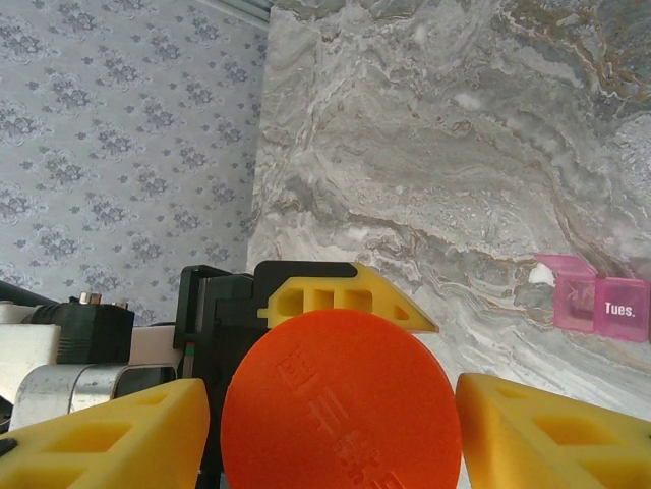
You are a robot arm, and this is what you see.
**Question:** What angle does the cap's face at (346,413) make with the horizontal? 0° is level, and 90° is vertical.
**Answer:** 46°.

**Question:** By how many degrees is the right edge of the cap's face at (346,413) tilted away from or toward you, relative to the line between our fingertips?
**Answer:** Toward by 6°.

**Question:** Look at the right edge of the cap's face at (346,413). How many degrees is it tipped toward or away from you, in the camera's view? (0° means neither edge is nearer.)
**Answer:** Toward by 4°.

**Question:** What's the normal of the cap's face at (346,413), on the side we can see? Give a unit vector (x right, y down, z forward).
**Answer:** [-0.12, -0.20, -0.97]

